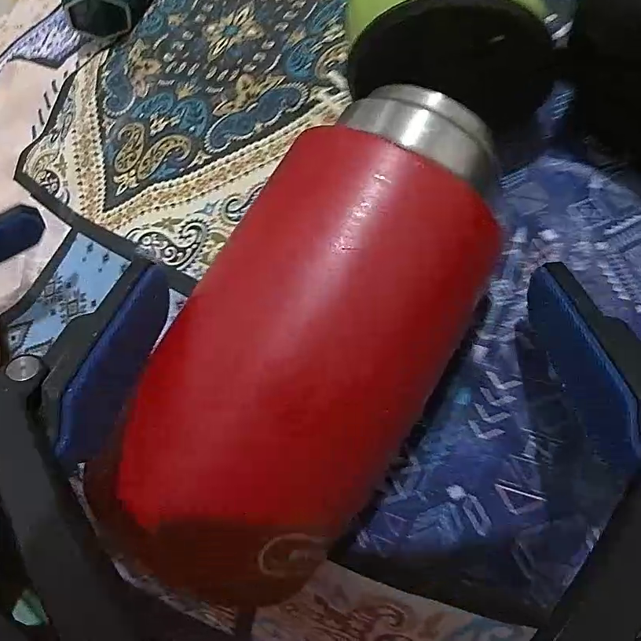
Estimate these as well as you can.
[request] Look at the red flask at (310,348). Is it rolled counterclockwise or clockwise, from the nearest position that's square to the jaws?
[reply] clockwise
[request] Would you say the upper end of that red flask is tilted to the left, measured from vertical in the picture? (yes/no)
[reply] no
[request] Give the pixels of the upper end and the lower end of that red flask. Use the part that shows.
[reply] (440,94) and (170,586)
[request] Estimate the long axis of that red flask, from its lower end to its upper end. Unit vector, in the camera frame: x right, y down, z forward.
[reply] x=0.47, y=-0.88, z=0.04
